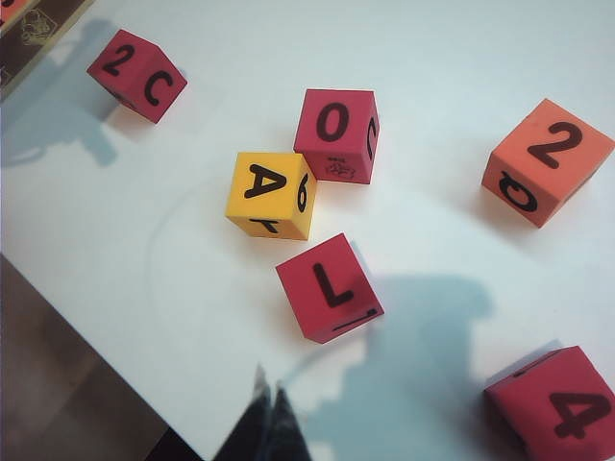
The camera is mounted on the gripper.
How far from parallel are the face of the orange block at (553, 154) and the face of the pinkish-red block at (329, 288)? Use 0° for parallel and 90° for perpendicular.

1 degree

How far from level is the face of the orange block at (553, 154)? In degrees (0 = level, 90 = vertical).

1 degree

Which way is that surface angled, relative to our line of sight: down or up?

Up

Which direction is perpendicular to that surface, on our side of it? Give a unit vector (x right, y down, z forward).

x=-0.26, y=-0.31, z=-0.91

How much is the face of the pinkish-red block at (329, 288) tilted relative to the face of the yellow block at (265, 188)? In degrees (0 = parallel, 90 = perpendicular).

1 degree

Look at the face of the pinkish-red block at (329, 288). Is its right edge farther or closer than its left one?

Closer

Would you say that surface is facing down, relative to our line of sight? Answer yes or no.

No

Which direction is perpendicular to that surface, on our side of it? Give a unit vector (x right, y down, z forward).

x=-0.25, y=-0.32, z=-0.91

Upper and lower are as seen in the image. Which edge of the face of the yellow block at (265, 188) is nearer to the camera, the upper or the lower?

The lower edge

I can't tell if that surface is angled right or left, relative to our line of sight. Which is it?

Left

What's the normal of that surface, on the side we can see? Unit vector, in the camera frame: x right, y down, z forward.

x=-0.24, y=-0.31, z=-0.92

